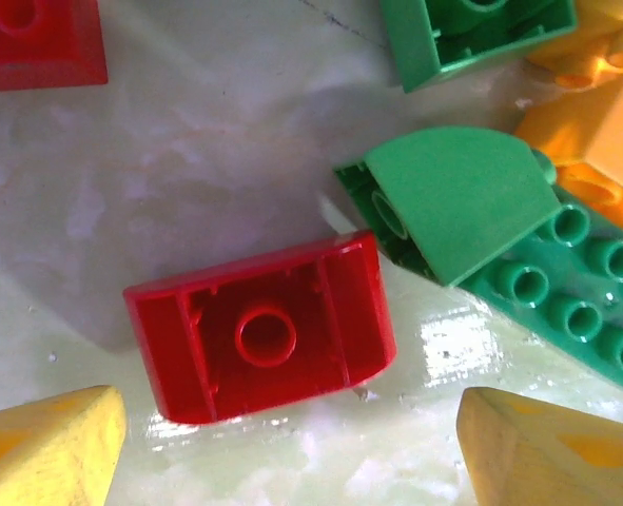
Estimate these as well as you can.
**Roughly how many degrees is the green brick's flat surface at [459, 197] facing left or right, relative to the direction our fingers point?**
right by 5°

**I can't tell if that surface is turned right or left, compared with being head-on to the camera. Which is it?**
right

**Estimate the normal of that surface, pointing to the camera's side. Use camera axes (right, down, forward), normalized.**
[0.13, 0.12, -0.98]

